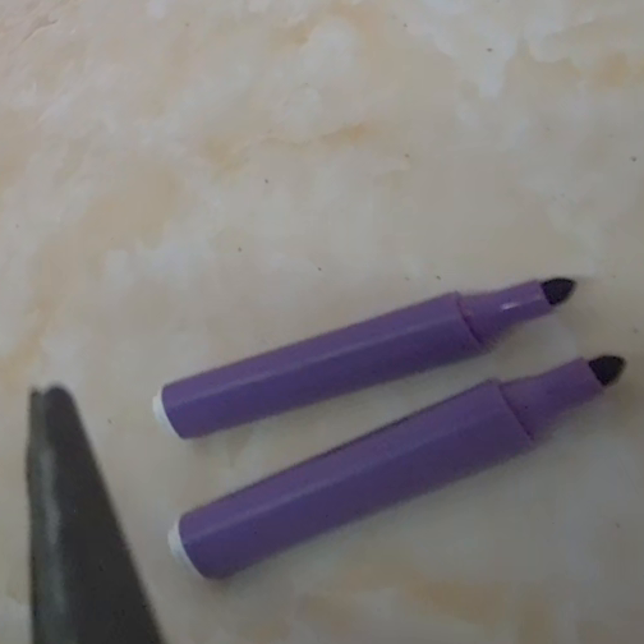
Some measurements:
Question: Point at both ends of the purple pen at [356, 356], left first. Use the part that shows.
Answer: [159, 419] and [576, 286]

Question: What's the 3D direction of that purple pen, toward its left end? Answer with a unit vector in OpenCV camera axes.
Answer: (-0.89, 0.35, 0.30)

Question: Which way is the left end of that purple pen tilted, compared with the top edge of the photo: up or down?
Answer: down

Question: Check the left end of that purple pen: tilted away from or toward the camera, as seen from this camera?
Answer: away from the camera

